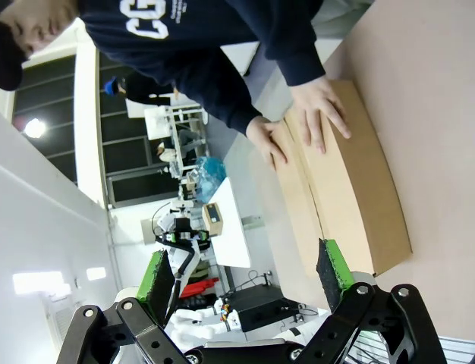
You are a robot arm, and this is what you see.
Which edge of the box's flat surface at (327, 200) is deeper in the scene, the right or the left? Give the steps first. Normal (right, down, forward): x=-0.94, y=0.16, z=-0.30
Result: left
